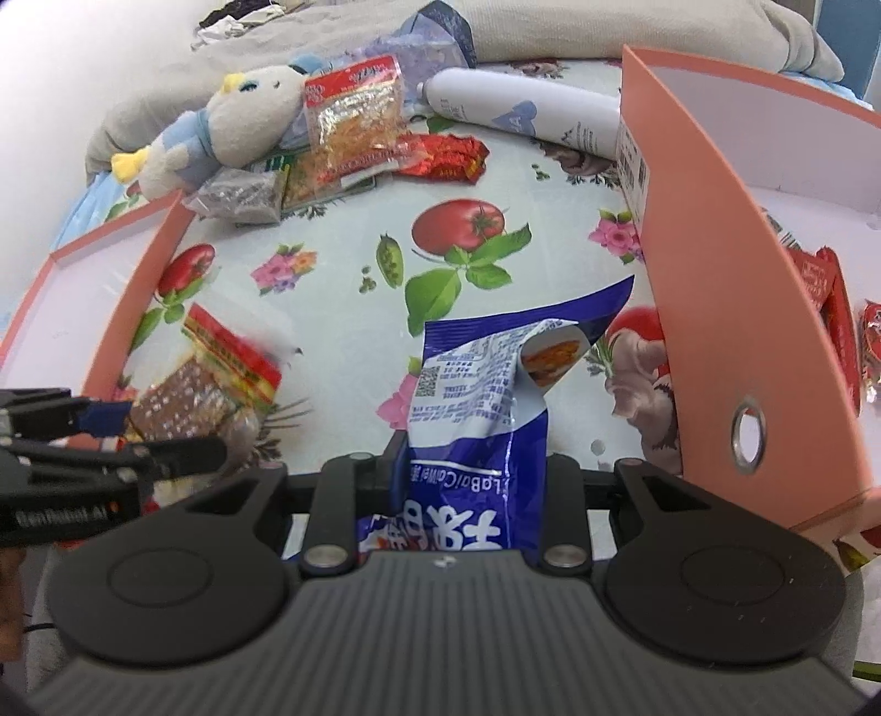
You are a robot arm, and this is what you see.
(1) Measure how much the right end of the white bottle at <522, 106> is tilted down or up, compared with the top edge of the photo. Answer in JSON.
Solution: {"direction": "down", "degrees": 13}
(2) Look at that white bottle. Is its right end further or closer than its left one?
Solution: closer
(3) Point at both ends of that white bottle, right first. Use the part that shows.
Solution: <621, 133> and <421, 88>
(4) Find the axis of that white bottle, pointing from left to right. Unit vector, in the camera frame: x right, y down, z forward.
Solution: [0.78, 0.47, -0.42]
